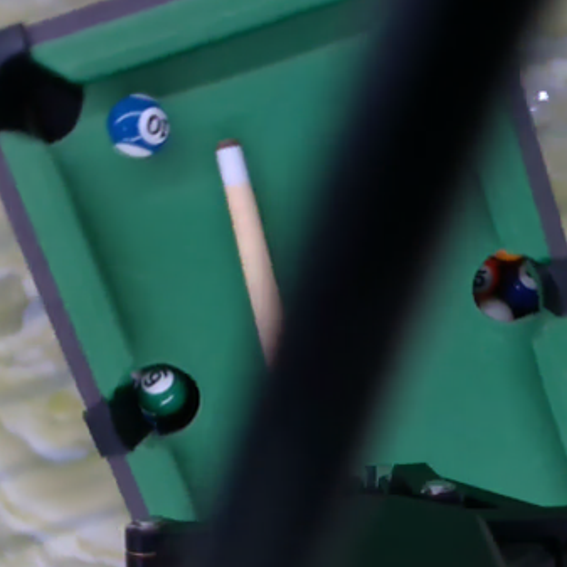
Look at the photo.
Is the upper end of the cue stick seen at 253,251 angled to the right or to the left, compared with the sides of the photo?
To the left
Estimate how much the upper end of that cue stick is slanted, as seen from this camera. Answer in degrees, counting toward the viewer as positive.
2
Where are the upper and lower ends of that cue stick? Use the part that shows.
227,139 and 277,360
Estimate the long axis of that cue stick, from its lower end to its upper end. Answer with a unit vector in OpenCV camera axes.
(-0.21, -0.97, -0.09)
